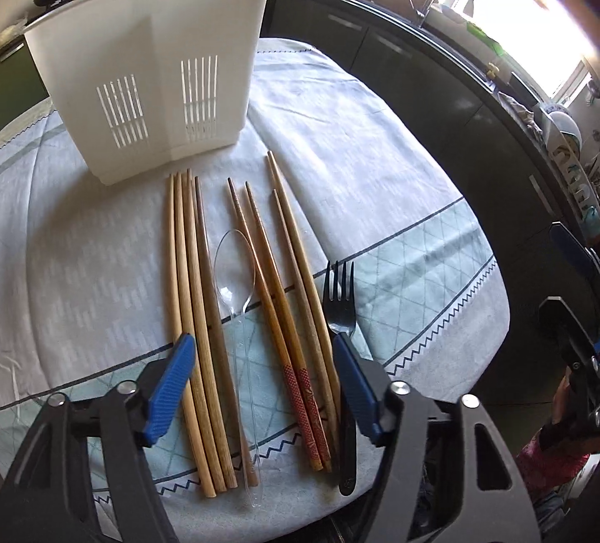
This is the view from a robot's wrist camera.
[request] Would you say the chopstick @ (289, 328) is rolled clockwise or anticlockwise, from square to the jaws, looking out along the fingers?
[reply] Anticlockwise.
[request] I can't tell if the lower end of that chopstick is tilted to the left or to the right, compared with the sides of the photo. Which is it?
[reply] Right.
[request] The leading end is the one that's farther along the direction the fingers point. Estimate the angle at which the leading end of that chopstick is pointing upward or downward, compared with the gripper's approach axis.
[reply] 57° up.
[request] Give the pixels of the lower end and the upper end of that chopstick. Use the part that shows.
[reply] (328, 471) and (247, 182)
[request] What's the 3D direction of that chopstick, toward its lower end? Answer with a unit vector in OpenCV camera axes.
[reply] x=0.29, y=0.92, z=-0.25
